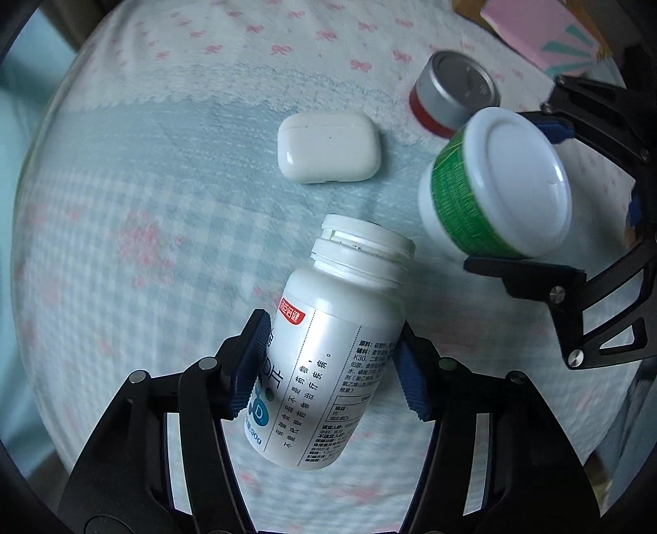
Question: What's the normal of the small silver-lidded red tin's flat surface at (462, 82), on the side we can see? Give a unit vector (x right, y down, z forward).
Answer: [0.03, 0.08, -1.00]

